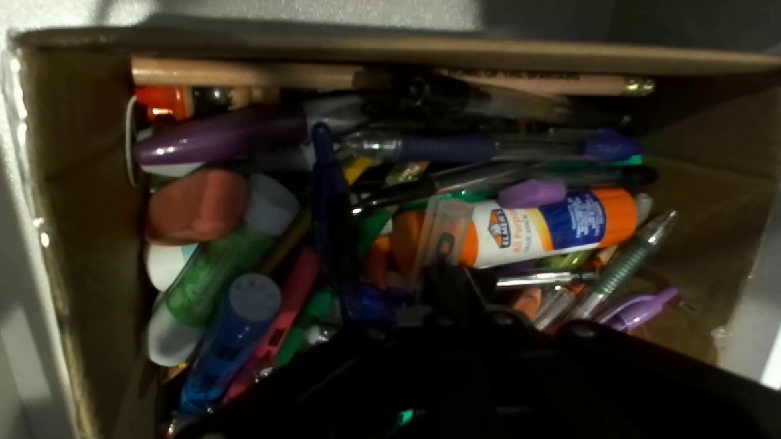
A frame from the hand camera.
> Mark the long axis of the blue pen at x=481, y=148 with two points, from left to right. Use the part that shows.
x=340, y=147 and x=643, y=149
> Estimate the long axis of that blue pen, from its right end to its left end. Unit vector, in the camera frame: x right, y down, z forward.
x=-0.85, y=0.06, z=-0.52
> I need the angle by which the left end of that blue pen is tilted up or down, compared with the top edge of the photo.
0°
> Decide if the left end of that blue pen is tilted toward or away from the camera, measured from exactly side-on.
toward
